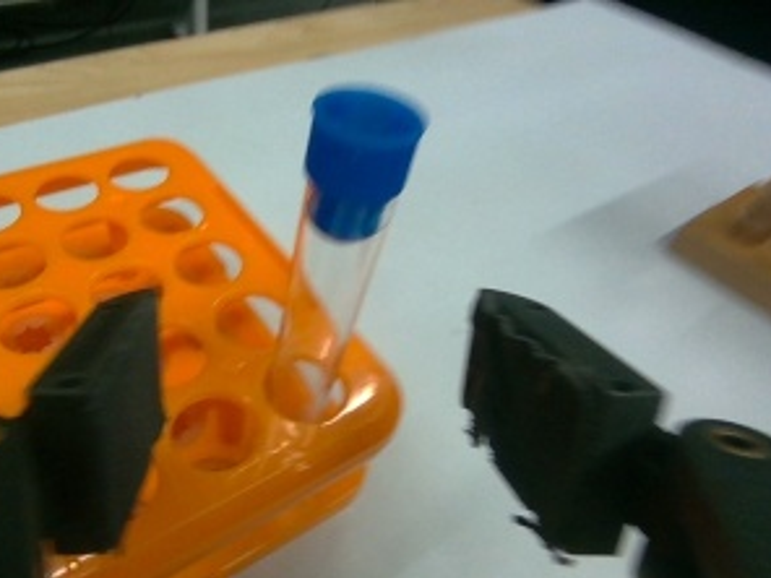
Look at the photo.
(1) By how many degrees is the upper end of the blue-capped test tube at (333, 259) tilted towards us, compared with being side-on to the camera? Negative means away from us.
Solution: 48
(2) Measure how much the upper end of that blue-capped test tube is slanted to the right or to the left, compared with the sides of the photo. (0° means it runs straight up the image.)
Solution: 15 deg to the right.
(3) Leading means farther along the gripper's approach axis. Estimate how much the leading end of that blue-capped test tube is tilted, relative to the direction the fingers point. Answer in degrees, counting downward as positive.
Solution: 58
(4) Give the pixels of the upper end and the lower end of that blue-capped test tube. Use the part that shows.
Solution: (378, 89) and (292, 418)
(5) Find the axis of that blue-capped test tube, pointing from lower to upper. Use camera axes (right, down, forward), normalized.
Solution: (0.25, -0.67, -0.70)
